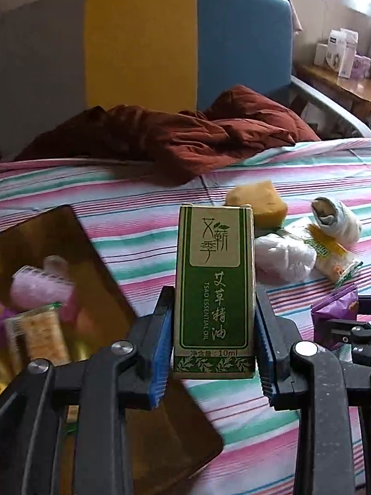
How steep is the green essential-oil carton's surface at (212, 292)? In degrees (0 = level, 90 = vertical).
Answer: 24 deg.
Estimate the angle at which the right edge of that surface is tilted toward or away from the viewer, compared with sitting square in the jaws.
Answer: Toward the viewer by 1 deg.
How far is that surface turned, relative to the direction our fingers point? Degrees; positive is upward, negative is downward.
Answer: 39
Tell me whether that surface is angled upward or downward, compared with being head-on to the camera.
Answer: Upward.
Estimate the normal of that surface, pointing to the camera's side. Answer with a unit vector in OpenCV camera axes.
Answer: (-0.09, -0.32, -0.94)
